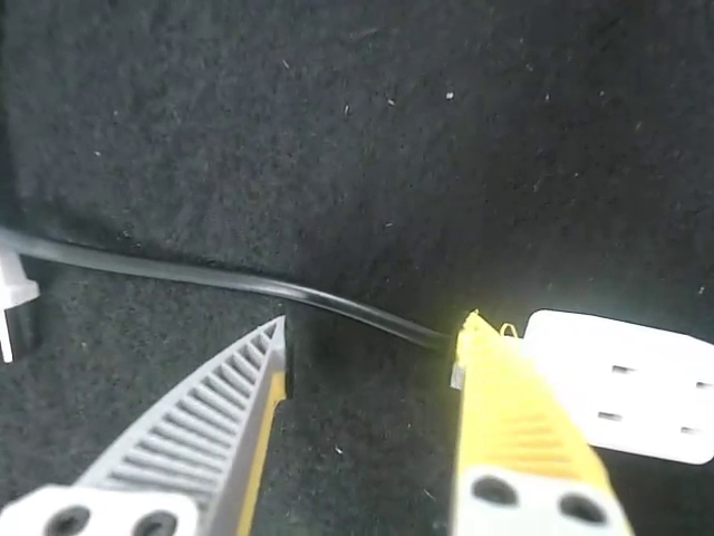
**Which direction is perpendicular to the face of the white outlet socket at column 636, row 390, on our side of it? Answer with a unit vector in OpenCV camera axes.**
[0.01, 0.10, -0.99]

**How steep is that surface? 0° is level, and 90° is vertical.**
4°

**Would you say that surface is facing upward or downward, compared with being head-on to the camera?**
Downward

